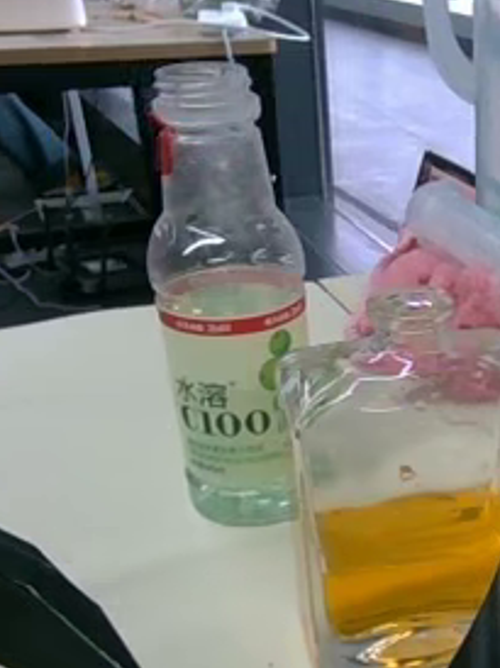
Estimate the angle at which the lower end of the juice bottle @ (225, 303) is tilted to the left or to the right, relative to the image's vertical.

right by 4°

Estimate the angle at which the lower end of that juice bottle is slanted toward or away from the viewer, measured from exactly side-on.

away by 10°

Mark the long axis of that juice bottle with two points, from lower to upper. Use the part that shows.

(239, 526) and (210, 63)

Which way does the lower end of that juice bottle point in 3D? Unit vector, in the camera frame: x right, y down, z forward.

x=0.04, y=0.98, z=0.20

